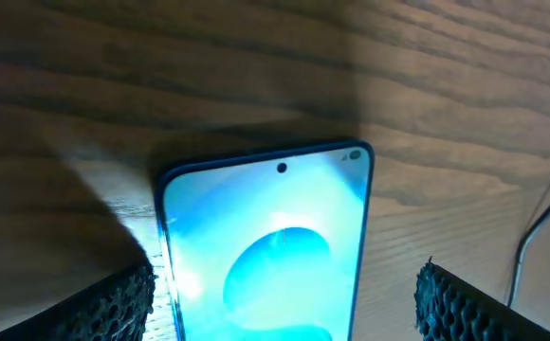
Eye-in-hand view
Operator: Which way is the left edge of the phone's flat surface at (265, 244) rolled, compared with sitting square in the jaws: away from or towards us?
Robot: towards
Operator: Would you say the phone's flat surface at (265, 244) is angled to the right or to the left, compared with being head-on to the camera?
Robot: right
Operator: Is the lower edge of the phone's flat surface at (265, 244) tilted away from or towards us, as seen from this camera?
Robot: away
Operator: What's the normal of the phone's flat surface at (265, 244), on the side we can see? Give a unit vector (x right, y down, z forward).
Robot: [0.41, 0.35, -0.84]
